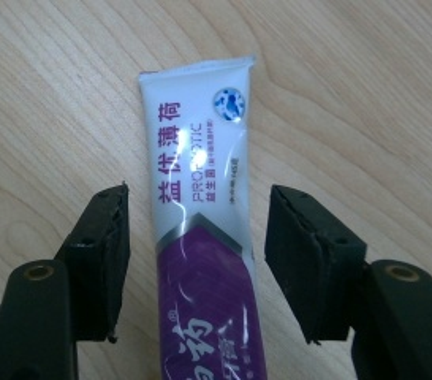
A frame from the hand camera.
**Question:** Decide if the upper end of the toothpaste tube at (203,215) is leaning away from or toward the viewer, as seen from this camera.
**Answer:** away from the viewer

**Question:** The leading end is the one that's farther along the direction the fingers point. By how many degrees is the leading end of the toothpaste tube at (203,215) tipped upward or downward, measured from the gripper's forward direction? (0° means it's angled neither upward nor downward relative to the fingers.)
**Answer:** upward by 59°

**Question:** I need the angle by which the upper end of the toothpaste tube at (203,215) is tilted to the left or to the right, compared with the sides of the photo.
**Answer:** to the left by 4°

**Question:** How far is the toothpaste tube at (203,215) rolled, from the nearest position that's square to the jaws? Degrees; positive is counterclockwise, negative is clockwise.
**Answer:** 4

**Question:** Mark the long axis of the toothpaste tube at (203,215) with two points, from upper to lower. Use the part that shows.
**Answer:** (192,61) and (215,379)

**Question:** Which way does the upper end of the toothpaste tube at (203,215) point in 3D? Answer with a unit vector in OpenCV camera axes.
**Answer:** x=-0.08, y=-0.97, z=0.21

